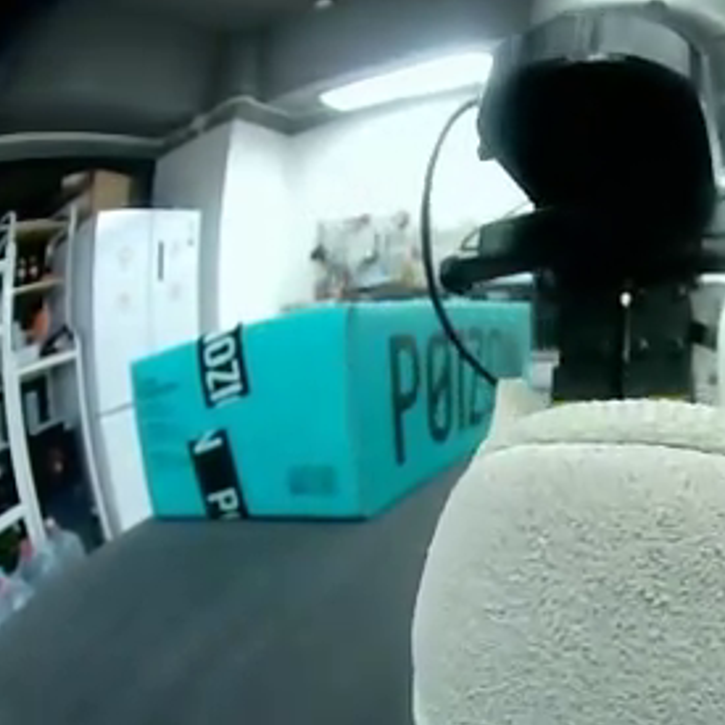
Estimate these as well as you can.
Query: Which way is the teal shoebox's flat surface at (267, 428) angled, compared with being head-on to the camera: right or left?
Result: Left.
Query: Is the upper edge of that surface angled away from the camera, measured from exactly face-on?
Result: No.
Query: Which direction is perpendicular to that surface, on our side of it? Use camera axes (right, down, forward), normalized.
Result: (-0.54, 0.10, -0.84)
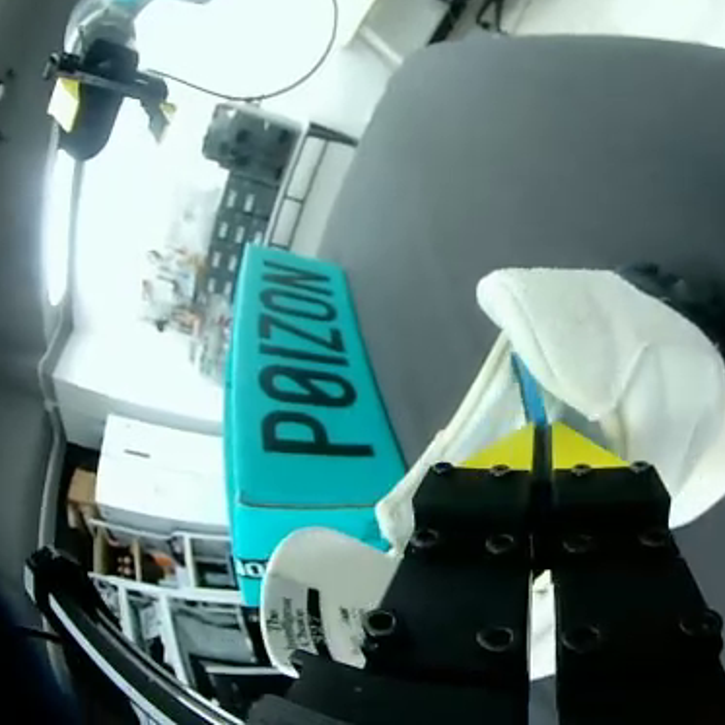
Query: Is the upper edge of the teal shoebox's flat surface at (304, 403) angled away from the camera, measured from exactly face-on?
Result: Yes.
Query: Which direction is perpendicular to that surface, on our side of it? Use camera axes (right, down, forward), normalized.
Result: (0.30, -0.73, -0.62)
